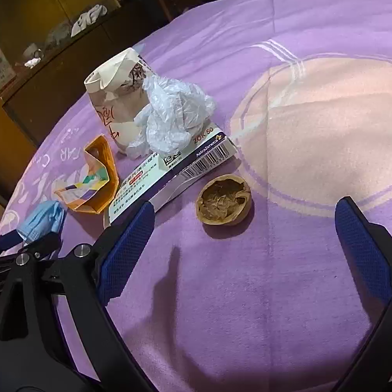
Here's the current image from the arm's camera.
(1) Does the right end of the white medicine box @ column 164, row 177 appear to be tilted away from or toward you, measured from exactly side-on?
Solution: Toward
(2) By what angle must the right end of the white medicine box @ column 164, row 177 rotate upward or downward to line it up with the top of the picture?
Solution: Turn it 28° down
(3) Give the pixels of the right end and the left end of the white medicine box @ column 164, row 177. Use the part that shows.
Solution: column 233, row 141 and column 96, row 213
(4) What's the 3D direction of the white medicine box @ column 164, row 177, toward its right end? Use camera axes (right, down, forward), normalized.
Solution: [0.86, -0.43, -0.27]
